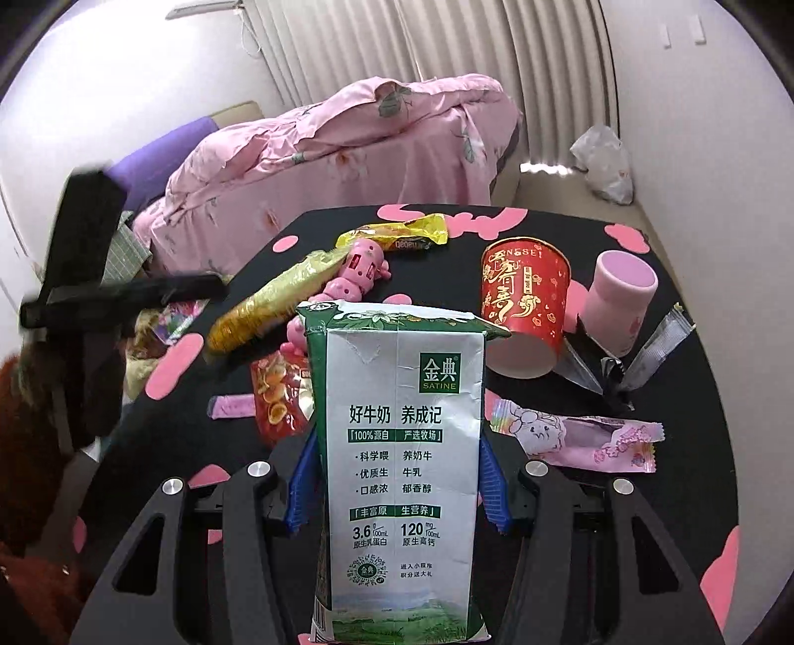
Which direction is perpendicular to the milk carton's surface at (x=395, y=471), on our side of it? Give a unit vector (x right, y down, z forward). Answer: [0.15, -0.25, -0.96]
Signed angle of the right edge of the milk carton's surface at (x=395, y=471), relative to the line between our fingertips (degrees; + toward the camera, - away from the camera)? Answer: -9
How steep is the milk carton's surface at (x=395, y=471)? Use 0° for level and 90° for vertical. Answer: 36 degrees
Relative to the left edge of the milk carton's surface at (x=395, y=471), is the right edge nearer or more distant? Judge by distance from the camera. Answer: More distant
